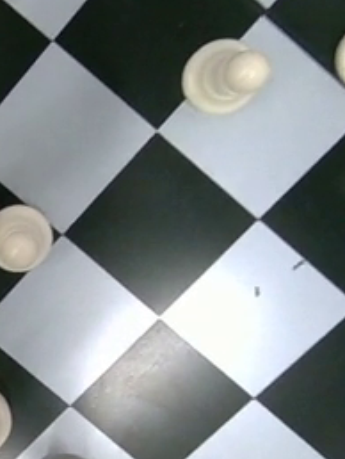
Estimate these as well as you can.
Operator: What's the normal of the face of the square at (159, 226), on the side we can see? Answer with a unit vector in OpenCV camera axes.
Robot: (0.22, 0.16, -0.96)
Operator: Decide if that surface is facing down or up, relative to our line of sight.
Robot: down
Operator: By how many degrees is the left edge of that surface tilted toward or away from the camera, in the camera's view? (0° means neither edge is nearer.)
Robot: toward by 12°
